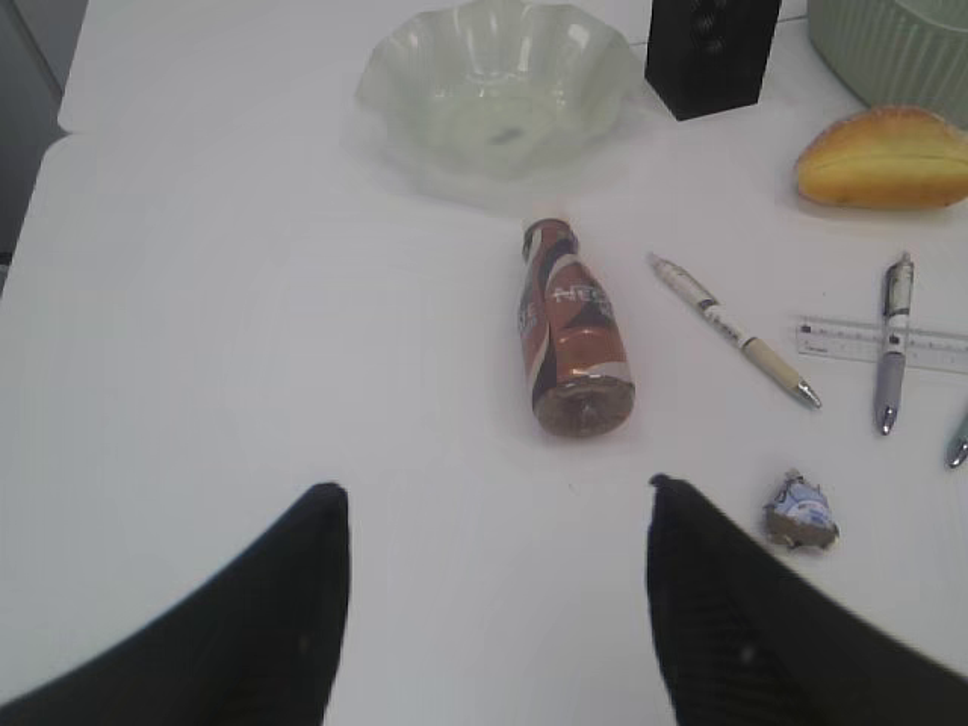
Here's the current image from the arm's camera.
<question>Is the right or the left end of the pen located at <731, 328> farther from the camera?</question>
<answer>left</answer>
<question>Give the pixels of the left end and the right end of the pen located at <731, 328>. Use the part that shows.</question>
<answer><650, 254> and <818, 407></answer>
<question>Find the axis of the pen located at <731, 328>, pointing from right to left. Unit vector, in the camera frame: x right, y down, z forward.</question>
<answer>(-0.51, -0.67, 0.54)</answer>
